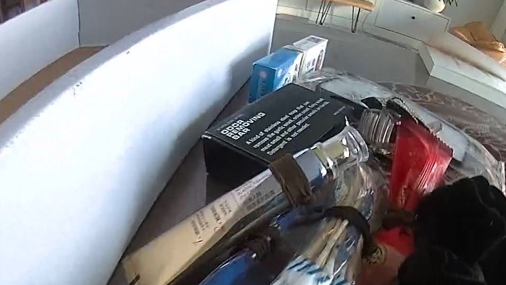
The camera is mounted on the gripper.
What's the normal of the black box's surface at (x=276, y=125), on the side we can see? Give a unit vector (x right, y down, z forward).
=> x=0.05, y=-0.81, z=-0.59
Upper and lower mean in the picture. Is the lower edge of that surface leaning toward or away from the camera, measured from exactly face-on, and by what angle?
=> 57 degrees toward the camera.
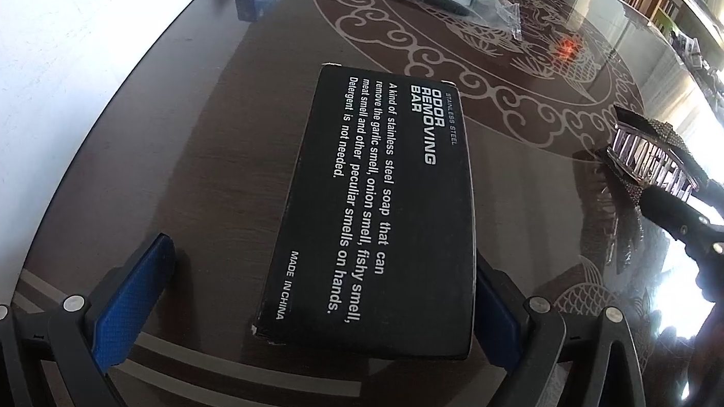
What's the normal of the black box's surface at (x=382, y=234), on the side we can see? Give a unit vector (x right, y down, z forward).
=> x=0.15, y=-0.41, z=-0.90
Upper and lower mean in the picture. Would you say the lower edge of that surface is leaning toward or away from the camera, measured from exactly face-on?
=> Toward the camera.
